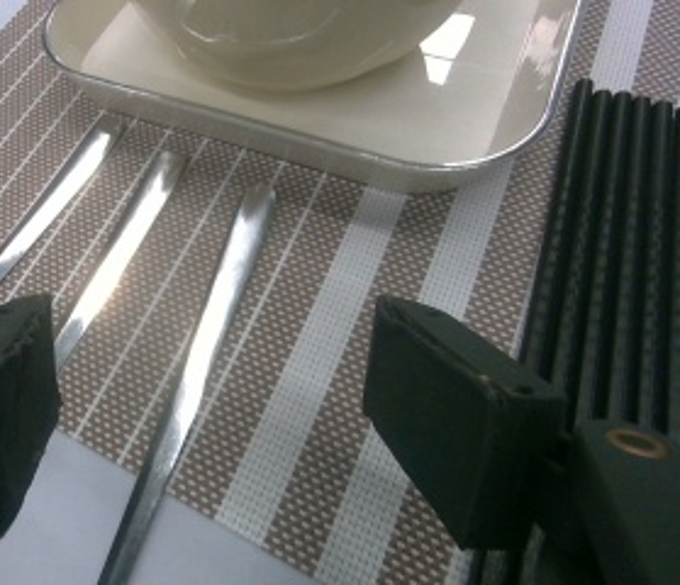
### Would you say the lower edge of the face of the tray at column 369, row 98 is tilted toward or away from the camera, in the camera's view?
toward the camera

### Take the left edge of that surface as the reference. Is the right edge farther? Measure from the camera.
yep

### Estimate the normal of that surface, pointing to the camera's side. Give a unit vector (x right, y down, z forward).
[0.15, -0.46, -0.87]

